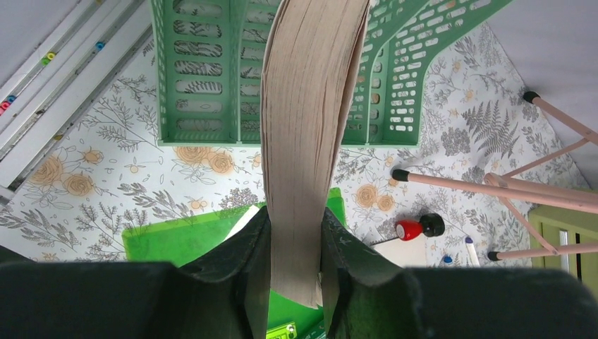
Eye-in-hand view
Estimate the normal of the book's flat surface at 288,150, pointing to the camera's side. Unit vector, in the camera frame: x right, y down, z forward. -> x=-0.04, y=0.34, z=-0.94
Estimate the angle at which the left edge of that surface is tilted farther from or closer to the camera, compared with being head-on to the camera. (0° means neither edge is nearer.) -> 4° farther from the camera.
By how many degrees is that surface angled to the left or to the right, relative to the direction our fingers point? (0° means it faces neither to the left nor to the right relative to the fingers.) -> 2° to the left.
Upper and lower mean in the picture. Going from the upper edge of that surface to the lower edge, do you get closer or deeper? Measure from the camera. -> Deeper.
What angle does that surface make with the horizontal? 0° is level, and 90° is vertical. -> 23°.
